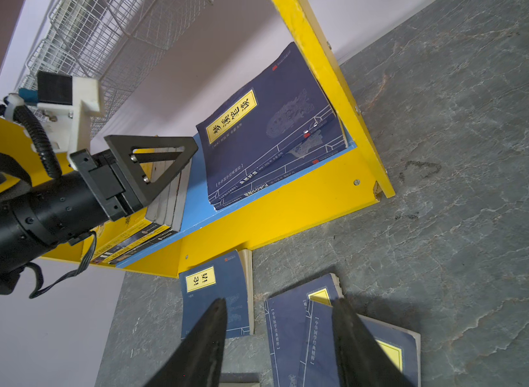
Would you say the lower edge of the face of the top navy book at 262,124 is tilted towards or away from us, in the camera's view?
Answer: towards us
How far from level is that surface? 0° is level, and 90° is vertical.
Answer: 9°
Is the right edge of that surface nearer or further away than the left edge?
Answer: nearer
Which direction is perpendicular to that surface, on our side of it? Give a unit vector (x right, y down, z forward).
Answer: x=-0.60, y=-0.25, z=-0.76
